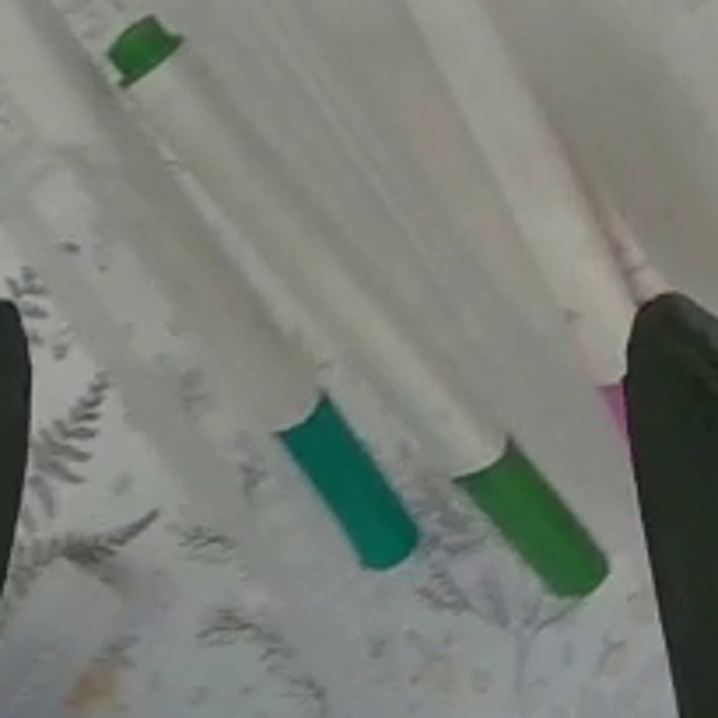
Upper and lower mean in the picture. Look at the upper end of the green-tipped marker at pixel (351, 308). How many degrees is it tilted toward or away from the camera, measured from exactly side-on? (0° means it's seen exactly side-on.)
toward by 20 deg
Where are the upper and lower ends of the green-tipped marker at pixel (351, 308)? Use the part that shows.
(117, 36) and (593, 590)
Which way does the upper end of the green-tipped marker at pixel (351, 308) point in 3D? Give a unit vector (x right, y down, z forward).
x=-0.62, y=-0.71, z=-0.35
